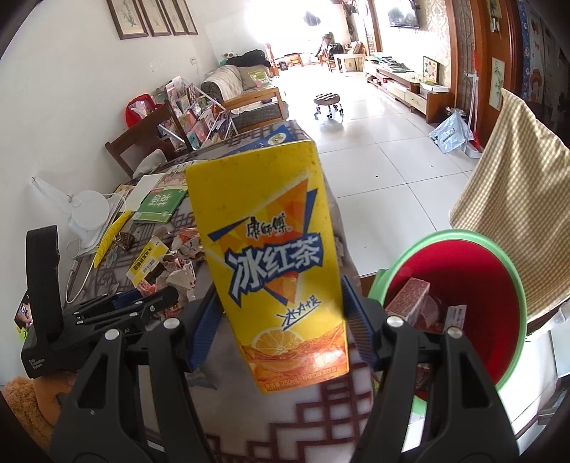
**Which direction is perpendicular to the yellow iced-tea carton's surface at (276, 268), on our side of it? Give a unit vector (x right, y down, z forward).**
[0.13, 0.20, -0.97]

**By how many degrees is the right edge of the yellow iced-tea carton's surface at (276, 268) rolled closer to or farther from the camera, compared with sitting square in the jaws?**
7° farther

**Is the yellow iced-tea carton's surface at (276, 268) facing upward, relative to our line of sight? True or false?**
false

